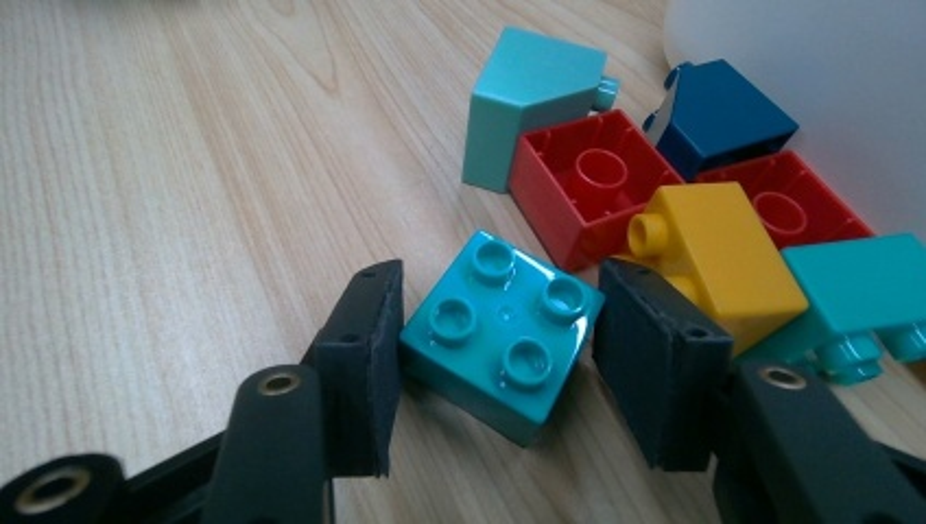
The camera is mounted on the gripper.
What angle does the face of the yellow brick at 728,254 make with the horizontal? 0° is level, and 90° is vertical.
3 degrees

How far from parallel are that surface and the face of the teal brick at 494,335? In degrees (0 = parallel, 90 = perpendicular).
2 degrees

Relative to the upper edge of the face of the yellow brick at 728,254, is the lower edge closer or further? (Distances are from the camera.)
closer

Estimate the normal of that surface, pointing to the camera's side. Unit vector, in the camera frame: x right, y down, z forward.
x=0.04, y=-0.52, z=-0.86

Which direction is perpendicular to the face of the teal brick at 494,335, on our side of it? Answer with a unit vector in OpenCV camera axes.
x=0.01, y=-0.53, z=-0.85

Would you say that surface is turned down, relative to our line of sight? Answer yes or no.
no

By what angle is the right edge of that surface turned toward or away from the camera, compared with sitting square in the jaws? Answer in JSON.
{"direction": "none", "degrees": 0}

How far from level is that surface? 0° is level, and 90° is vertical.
4 degrees

